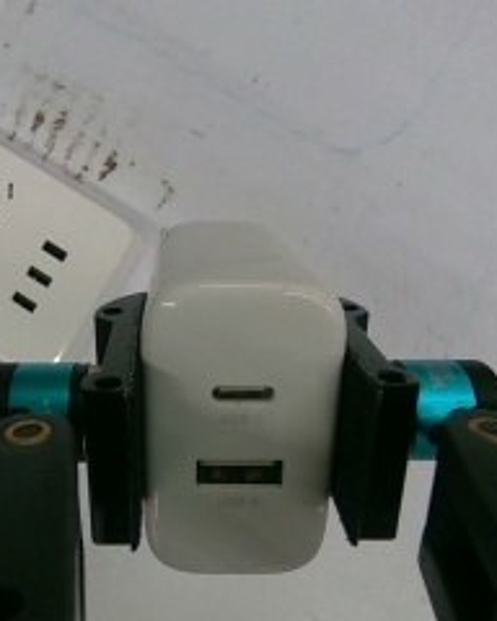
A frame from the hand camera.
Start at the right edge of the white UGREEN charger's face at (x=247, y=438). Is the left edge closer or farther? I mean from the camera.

closer

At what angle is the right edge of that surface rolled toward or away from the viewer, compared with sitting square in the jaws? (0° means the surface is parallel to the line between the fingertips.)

0 deg

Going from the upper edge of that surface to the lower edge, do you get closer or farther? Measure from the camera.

farther

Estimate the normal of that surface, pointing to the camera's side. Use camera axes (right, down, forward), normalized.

(0.15, 0.29, -0.94)

